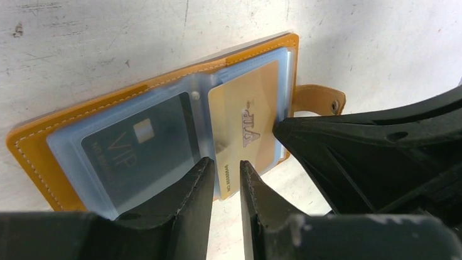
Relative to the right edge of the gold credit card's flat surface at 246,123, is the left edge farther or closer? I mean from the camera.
closer
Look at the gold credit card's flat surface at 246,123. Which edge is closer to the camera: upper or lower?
upper
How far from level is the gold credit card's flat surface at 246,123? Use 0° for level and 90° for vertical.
4°
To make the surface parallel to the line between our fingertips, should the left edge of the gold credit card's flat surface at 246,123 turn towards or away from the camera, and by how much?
turn it 42° away from the camera
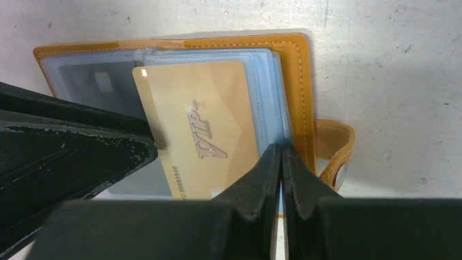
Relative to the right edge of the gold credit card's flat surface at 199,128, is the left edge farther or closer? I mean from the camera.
farther
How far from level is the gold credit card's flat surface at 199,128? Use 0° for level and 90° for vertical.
4°
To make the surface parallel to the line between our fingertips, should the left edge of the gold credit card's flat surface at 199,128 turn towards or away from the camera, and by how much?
turn it 11° towards the camera
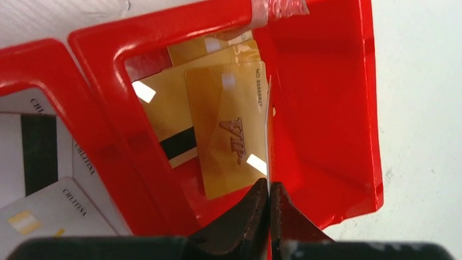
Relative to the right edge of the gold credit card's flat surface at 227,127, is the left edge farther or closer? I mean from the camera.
closer
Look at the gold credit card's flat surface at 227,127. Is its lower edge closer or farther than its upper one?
farther
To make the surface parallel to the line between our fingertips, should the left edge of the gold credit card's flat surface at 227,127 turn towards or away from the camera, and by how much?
turn it 35° away from the camera
